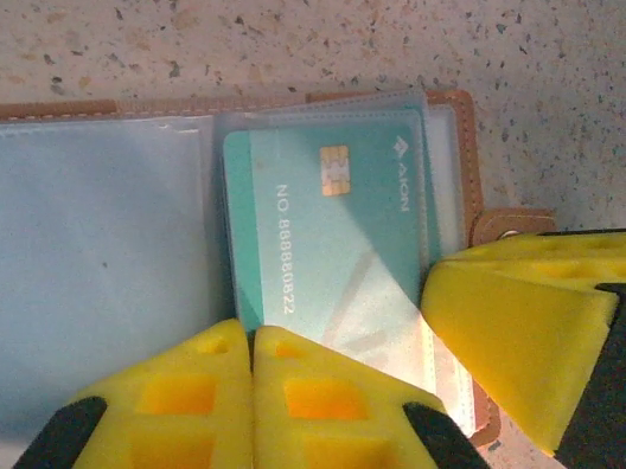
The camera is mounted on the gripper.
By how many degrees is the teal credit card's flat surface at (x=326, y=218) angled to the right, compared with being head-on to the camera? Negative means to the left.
38
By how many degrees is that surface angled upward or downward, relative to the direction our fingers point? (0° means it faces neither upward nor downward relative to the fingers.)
Up by 26 degrees
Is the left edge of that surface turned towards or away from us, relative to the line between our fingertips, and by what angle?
Towards by 29 degrees
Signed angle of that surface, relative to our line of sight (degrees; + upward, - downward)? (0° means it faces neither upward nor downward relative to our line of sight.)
-5
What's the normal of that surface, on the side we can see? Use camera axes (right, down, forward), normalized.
(0.59, 0.10, -0.80)
